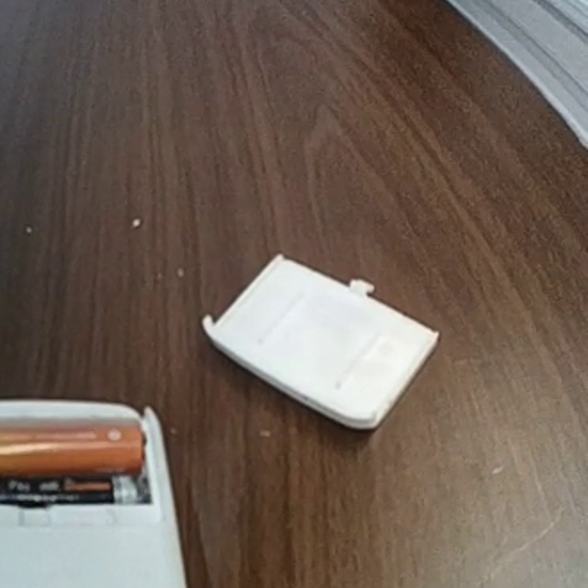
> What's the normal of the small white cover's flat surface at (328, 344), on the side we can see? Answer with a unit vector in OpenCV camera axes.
x=-0.07, y=-0.70, z=-0.71
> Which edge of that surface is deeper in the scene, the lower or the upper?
Upper
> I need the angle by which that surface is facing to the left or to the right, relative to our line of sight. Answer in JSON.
{"direction": "left", "degrees": 1}
